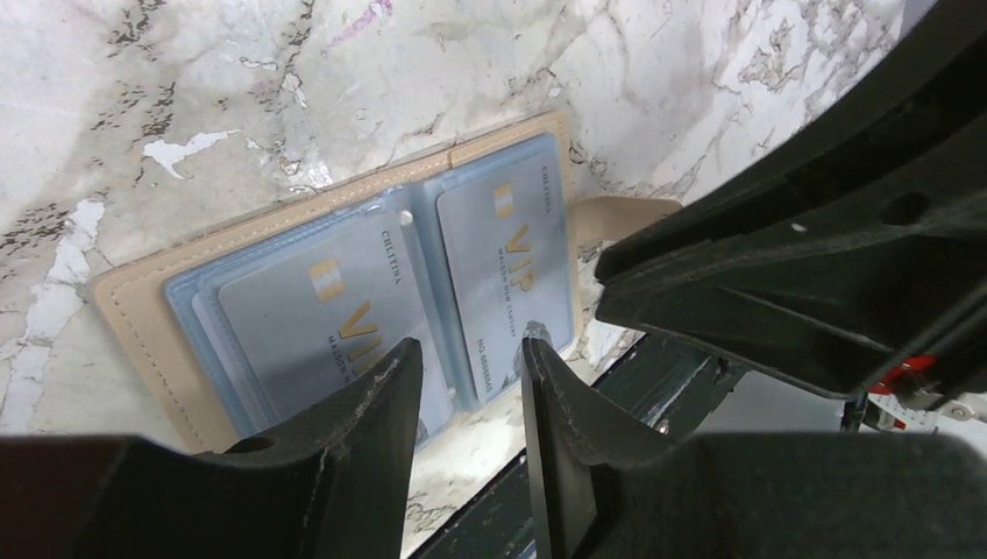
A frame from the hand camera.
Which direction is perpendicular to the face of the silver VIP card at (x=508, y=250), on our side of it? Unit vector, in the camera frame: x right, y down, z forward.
[0.68, 0.21, -0.70]
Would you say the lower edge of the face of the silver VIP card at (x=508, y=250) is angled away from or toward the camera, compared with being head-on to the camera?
away
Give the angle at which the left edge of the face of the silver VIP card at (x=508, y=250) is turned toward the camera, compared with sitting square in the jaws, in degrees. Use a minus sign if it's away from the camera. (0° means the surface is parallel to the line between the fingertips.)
43
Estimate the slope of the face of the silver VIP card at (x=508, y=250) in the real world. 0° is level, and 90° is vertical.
3°
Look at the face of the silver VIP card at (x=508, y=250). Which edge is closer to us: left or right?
left
